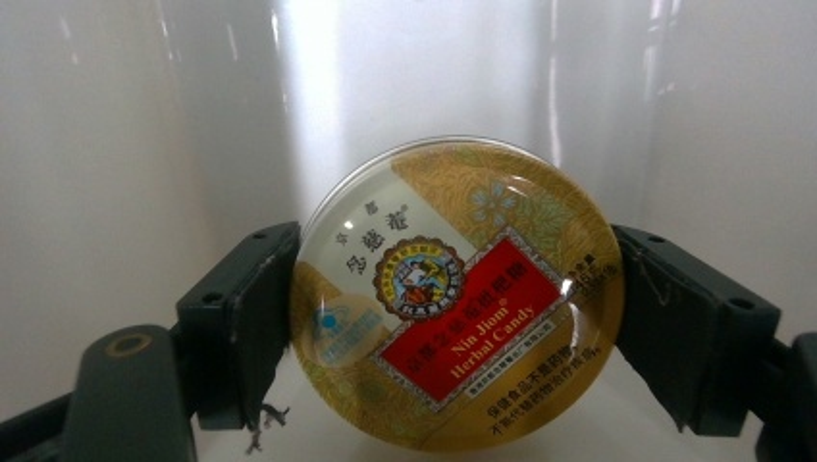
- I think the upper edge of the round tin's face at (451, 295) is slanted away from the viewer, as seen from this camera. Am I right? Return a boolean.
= False
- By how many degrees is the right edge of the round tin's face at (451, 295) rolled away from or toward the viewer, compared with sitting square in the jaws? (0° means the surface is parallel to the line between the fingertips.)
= Away by 1 degree
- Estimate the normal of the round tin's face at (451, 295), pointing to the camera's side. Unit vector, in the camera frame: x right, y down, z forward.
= (0.03, 0.23, -0.97)
